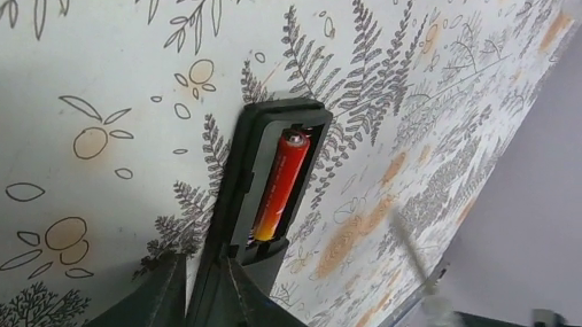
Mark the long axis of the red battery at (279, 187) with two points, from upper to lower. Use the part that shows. (299, 131) and (260, 241)
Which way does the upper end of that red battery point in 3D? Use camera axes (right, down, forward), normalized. x=0.29, y=-0.82, z=-0.49
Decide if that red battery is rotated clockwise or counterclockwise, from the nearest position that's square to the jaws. Clockwise.
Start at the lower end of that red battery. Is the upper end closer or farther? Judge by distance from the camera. Closer.
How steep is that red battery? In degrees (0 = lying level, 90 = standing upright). 4°.
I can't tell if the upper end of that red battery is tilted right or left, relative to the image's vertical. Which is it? Right.
